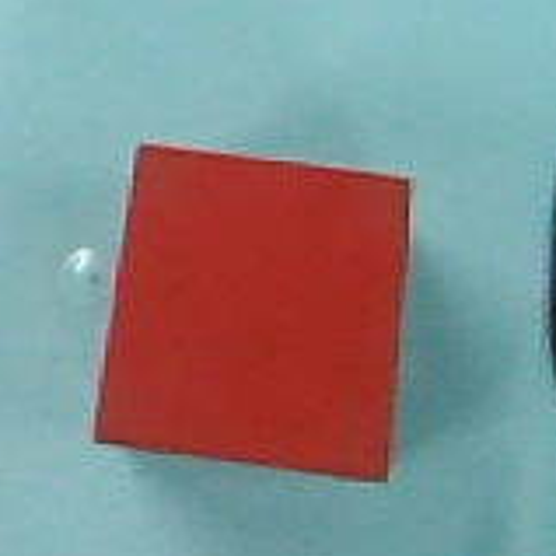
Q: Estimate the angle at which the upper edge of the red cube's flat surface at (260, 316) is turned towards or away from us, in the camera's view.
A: away from us by 7°
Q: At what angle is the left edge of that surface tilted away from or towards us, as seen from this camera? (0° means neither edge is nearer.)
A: towards us by 1°
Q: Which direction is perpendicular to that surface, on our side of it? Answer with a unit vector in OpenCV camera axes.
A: x=0.03, y=-0.13, z=-0.99
